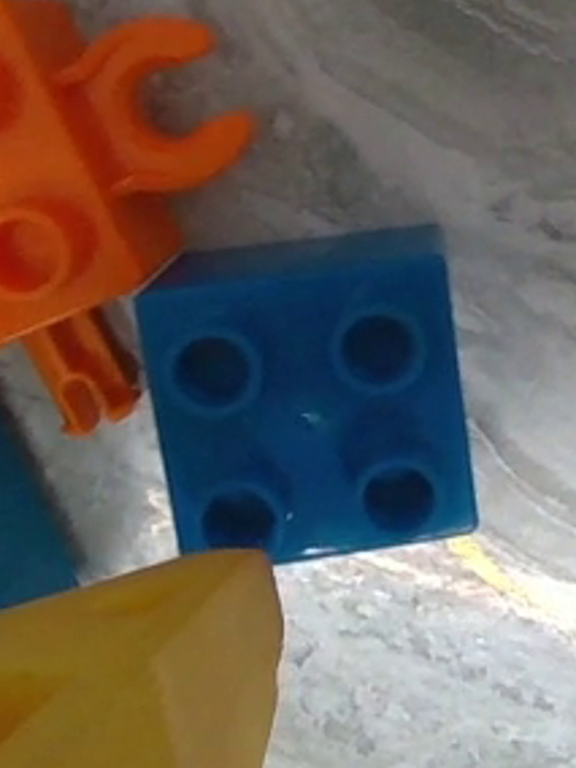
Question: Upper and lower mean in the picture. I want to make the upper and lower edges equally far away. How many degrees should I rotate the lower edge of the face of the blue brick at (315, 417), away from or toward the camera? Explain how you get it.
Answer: Normal (right, down, forward): (-0.10, 0.29, -0.95)
Result: Turn it toward the camera by 19 deg.

